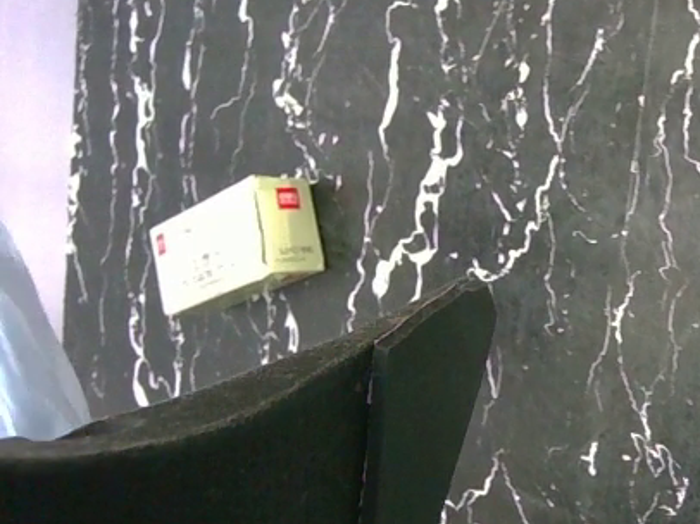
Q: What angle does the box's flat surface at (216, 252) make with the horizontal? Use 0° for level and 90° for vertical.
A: 1°
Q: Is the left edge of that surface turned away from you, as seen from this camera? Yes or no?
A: yes
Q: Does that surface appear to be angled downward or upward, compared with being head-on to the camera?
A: downward
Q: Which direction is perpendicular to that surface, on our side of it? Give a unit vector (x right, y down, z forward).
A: x=-0.81, y=0.08, z=-0.58
